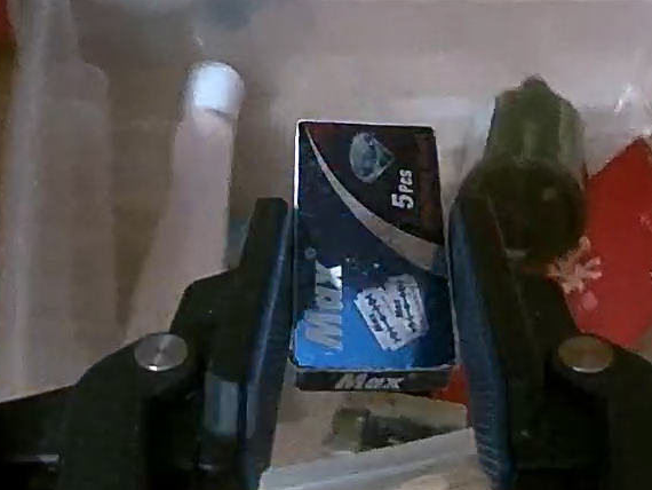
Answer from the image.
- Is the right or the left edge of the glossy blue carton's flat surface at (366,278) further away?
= Right.
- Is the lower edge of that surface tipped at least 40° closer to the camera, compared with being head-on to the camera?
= No.
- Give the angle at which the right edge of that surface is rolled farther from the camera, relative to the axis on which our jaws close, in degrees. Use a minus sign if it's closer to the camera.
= 8
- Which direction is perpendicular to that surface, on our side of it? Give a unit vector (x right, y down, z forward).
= (0.10, -0.41, -0.91)
